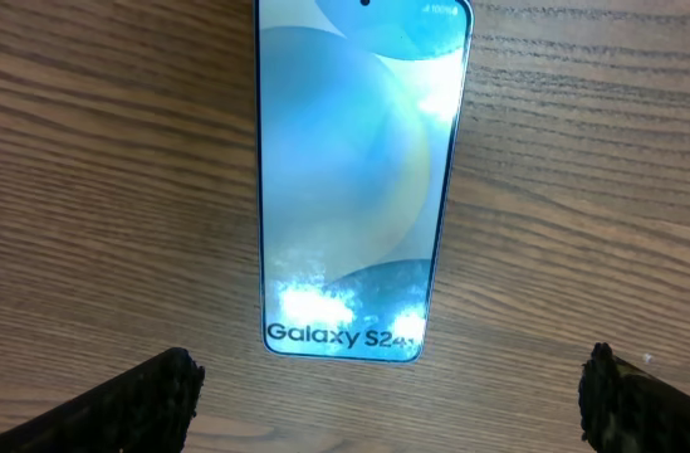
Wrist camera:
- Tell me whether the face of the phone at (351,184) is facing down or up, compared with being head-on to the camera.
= down
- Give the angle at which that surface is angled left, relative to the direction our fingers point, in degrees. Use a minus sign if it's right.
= -1
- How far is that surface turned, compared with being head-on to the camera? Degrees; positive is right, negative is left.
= -5
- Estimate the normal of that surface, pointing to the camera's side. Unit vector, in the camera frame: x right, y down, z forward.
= [-0.10, 0.39, -0.92]
